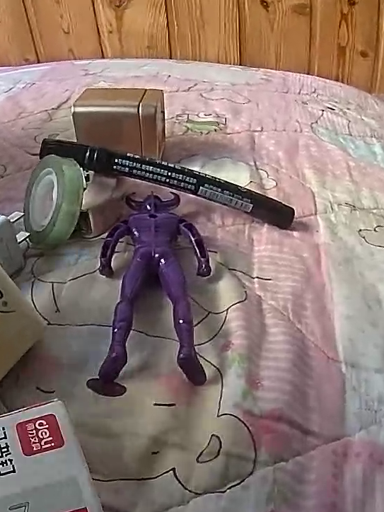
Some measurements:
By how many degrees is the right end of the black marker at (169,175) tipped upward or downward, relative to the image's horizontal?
downward by 16°

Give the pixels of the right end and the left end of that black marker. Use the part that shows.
(293,220) and (40,149)

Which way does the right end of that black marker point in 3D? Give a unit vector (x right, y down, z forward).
(0.94, 0.27, 0.18)

